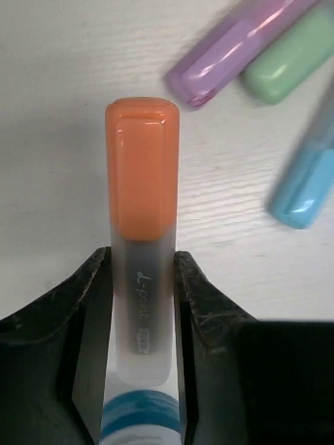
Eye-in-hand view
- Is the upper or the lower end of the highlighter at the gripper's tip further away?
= the lower end
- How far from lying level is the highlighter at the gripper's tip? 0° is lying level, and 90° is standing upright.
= 10 degrees
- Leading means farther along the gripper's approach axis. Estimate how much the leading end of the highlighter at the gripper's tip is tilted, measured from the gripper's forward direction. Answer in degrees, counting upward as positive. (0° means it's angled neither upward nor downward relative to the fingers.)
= 65
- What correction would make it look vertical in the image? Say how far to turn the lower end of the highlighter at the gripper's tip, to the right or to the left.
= turn it to the left by 1 degree
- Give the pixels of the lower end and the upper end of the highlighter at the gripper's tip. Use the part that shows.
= x=144, y=386 and x=139, y=98
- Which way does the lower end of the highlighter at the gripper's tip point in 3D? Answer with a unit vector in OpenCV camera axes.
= (-0.02, 0.89, 0.45)
